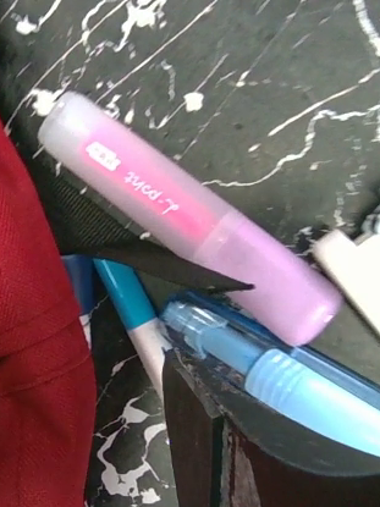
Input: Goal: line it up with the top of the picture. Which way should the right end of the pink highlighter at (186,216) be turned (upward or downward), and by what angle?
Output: Turn it upward by 38 deg.
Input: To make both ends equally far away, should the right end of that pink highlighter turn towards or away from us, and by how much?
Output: Turn it away from us by 12 deg.
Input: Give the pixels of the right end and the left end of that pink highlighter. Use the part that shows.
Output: (327,324) and (49,111)
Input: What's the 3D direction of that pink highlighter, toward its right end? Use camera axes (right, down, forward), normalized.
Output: x=0.77, y=0.62, z=-0.14
